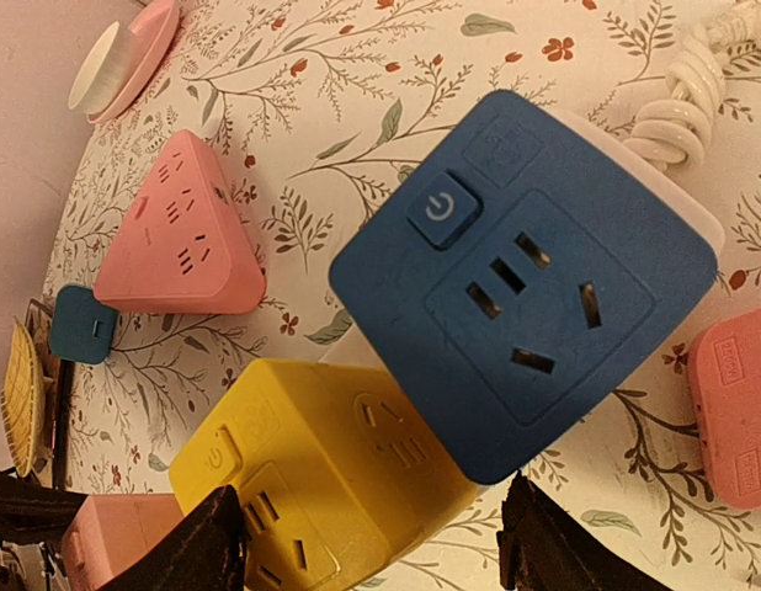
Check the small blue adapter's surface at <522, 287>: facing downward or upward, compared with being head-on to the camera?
Up

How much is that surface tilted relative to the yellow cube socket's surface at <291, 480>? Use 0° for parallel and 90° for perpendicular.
2 degrees

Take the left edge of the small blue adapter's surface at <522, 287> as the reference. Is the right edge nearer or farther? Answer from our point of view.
Nearer

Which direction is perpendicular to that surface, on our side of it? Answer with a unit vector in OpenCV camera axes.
(-0.51, -0.17, -0.84)

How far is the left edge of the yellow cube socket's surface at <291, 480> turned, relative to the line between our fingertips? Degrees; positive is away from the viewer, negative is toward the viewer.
29

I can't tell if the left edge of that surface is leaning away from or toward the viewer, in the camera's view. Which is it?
Away

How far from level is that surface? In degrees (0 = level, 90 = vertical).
1 degree

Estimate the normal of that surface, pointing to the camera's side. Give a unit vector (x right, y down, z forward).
(-0.48, -0.20, -0.85)

